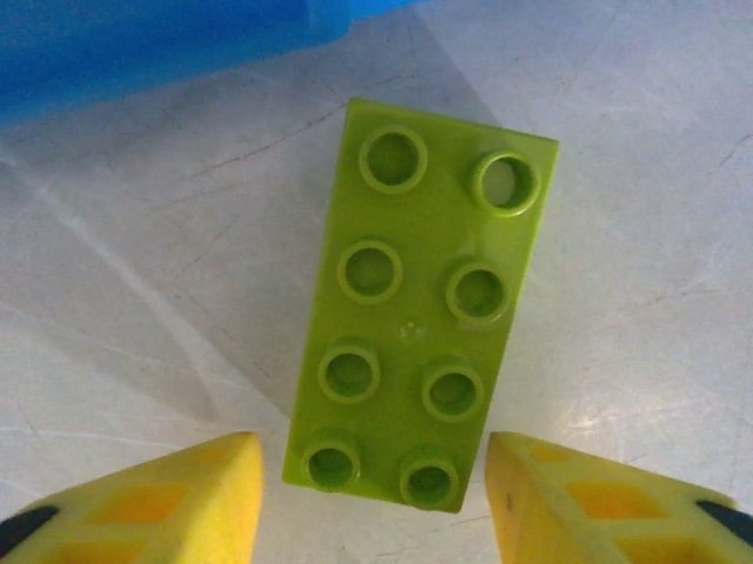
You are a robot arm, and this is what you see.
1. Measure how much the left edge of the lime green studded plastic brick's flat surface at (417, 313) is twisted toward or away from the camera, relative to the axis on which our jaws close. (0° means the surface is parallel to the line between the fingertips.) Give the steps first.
Normal (right, down, forward): x=-0.02, y=0.21, z=-0.98
Line between the fingertips: x=1.00, y=-0.01, z=0.01
Result: 2° away
